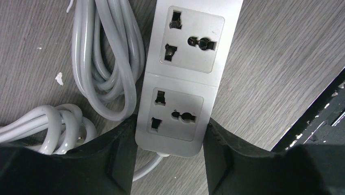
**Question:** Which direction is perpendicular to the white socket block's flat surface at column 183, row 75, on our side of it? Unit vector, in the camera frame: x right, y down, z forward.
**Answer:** (-0.03, 0.25, -0.97)

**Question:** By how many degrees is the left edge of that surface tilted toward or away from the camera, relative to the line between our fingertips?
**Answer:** Away by 2 degrees

